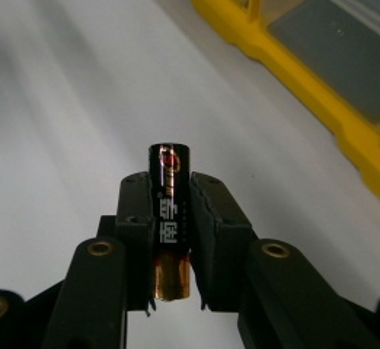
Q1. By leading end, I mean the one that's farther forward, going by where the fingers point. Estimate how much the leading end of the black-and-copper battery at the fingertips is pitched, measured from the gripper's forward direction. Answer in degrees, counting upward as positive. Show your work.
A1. Ends: upper (169,144); lower (173,300)
Axis, lower to upper (right, down, forward): [-0.04, -0.97, 0.22]
Fingers: [-0.16, -0.29, 0.94]
Result: 60

